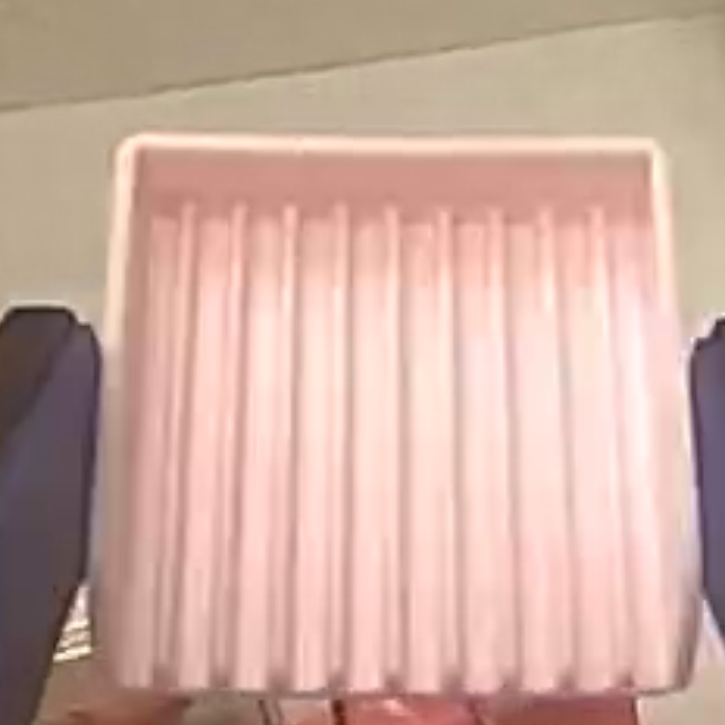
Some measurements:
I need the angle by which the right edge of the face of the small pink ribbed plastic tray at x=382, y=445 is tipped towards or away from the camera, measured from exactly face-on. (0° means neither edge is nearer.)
1 deg away
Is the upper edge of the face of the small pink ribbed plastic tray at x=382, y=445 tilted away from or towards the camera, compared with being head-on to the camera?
away
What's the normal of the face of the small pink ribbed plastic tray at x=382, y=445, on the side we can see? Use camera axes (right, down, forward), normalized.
[0.00, -0.43, -0.90]
